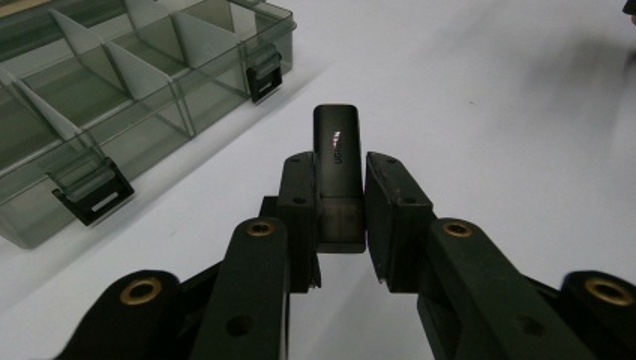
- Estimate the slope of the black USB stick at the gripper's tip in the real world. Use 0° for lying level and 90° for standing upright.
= 10 deg
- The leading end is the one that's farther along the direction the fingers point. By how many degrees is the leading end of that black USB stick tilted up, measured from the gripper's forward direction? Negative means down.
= 44
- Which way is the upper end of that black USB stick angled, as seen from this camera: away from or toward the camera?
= away
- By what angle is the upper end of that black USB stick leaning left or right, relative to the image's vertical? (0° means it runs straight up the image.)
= left by 4 deg
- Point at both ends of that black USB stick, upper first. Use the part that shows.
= (333, 104) and (344, 253)
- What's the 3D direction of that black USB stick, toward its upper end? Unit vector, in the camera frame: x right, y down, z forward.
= (-0.04, -0.88, 0.47)
